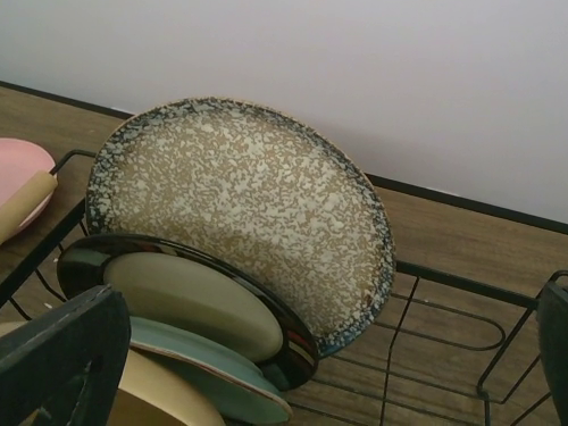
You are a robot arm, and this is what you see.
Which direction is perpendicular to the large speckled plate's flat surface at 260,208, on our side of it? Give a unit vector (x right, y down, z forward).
[-0.28, 0.53, -0.80]
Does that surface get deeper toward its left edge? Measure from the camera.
Yes
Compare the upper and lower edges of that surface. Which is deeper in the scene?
Lower
